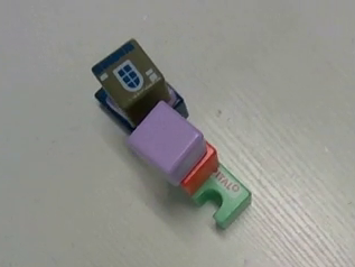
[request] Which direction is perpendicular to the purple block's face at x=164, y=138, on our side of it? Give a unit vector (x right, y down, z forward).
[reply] (-0.14, -0.34, -0.93)
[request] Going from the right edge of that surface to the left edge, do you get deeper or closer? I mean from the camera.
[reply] Deeper
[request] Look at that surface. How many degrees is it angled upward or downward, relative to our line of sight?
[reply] Upward by 20°
